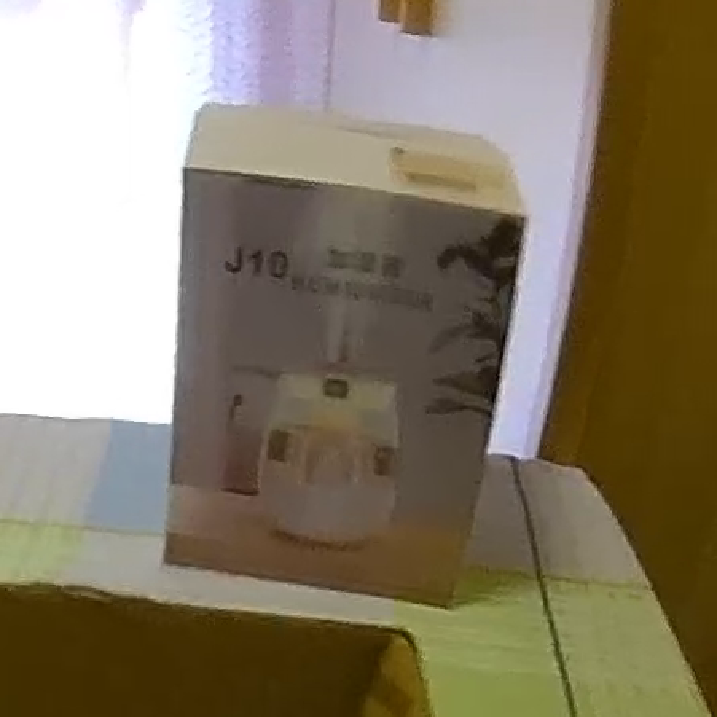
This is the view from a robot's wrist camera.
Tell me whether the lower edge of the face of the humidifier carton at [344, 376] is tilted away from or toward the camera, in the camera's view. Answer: away from the camera
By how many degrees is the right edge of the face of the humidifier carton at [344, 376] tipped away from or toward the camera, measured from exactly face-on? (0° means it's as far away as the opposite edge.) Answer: 2 deg away from the camera
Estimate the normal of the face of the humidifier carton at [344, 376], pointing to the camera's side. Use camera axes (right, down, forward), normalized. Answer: [0.04, 0.38, -0.93]
